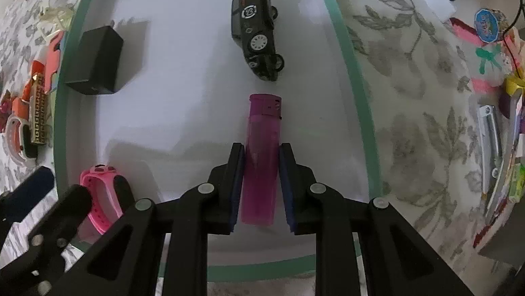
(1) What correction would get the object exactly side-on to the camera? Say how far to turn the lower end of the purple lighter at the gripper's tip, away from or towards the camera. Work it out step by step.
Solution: Ends: lower column 254, row 225; upper column 268, row 94
Axis, upper to lower (right, down, forward): (-0.10, 0.99, 0.00)
Result: Turn it 4° towards the camera
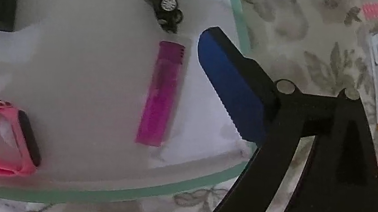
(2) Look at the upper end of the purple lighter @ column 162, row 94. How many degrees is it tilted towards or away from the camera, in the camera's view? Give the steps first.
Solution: Ends: upper column 173, row 42; lower column 147, row 145
Axis, lower to upper (right, down, forward): (0.18, -0.98, 0.04)
Result: 4° away from the camera
